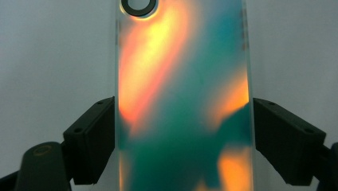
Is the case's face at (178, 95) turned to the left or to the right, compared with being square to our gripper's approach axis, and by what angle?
0°.
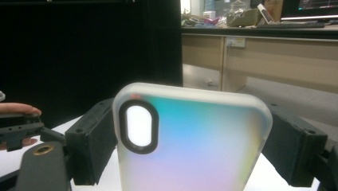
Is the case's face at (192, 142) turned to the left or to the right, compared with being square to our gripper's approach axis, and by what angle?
Left by 5°.
